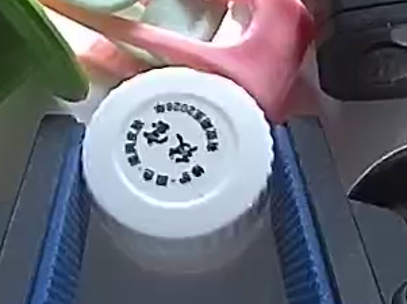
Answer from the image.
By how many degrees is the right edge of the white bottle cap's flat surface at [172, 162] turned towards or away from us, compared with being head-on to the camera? Towards by 2°.
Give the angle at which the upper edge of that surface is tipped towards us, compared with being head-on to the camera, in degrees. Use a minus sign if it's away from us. -19
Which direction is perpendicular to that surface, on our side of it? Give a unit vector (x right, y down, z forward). [-0.01, -0.34, -0.94]
